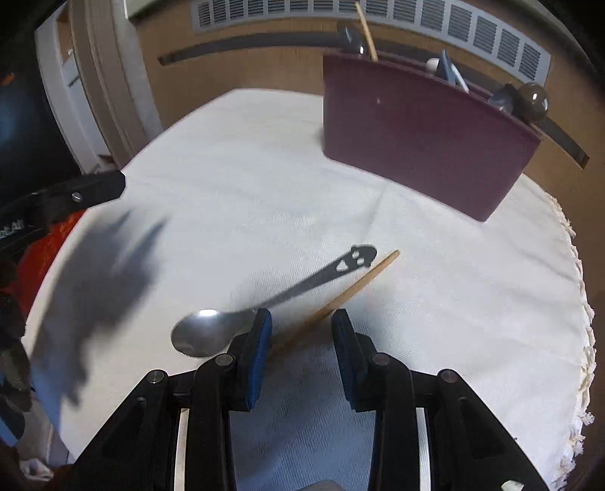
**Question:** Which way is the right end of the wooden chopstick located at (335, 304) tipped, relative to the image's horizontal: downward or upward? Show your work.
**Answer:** Ends: right (398, 250); left (268, 354)
Result: Up.

